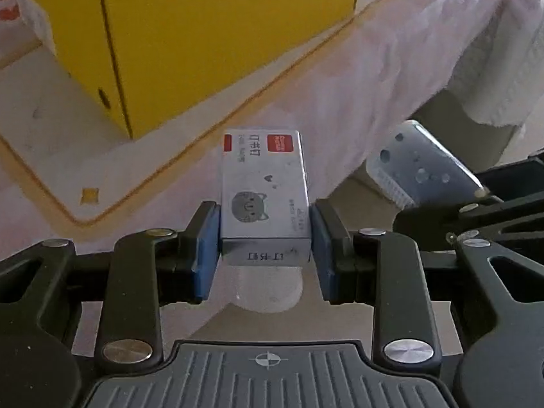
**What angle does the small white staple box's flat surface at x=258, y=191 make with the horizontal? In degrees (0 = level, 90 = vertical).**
6 degrees.

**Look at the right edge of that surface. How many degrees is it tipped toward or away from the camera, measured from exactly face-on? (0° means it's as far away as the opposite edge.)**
Away from the camera by 3 degrees.

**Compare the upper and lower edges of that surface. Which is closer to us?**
The lower edge.

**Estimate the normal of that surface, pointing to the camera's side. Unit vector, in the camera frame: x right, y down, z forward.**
[0.06, -0.66, -0.75]

